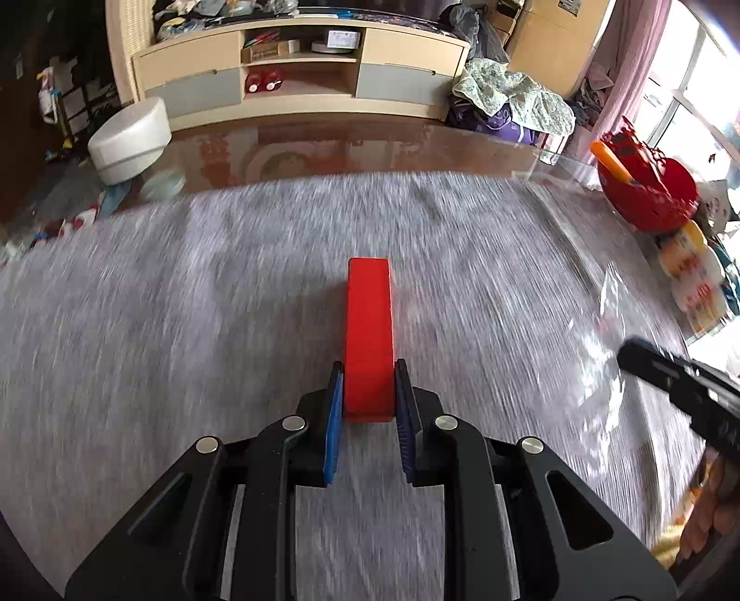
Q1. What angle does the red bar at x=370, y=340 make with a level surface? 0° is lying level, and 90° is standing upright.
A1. 1 degree.

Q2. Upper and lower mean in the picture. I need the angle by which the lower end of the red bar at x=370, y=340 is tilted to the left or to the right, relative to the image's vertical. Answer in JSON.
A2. {"direction": "none", "degrees": 0}

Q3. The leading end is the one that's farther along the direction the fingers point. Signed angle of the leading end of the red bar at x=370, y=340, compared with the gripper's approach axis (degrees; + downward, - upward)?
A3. -43

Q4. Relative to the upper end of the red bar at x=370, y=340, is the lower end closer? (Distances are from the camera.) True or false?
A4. True.

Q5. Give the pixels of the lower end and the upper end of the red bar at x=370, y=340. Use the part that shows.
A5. x=369, y=421 and x=370, y=257

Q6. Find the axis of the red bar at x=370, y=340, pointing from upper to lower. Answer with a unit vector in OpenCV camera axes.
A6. x=-0.01, y=0.85, z=-0.52

